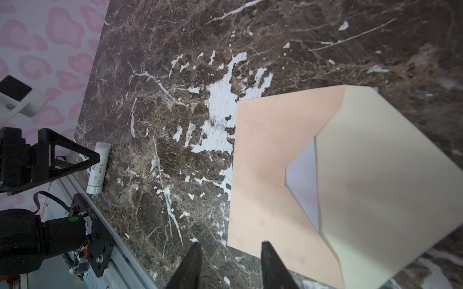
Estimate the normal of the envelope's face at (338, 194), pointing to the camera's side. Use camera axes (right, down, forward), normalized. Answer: (-0.49, -0.11, -0.87)
